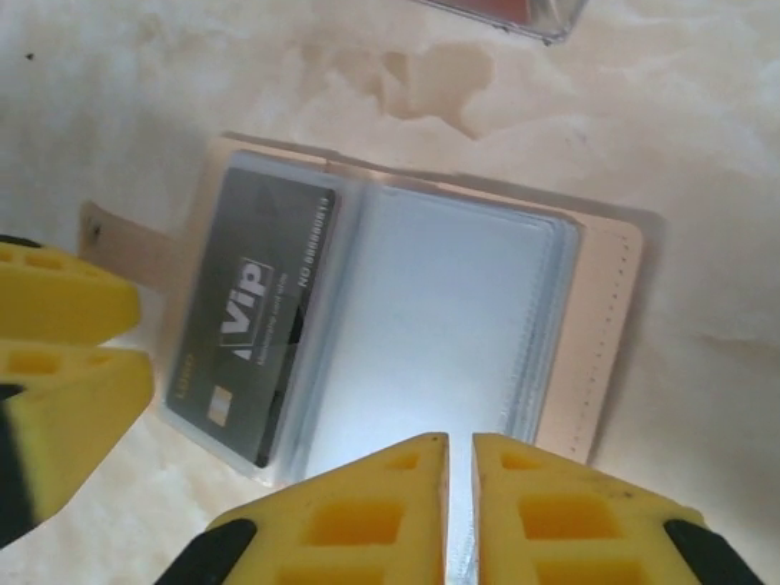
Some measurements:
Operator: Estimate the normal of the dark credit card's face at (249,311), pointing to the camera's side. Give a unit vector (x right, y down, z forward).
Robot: x=-0.58, y=-0.07, z=-0.81
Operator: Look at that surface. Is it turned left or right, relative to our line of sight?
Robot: Left.
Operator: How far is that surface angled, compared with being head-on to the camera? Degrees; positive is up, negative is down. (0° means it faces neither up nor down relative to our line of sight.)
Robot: 4
